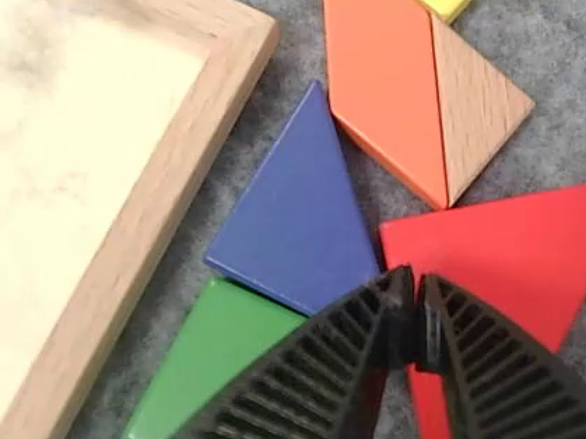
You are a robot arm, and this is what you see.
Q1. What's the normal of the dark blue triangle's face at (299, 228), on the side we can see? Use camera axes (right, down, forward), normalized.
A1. (-0.03, -0.19, -0.98)

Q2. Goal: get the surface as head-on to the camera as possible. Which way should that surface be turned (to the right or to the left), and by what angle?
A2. Turn it 1 degree to the right

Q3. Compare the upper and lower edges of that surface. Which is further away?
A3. The upper edge

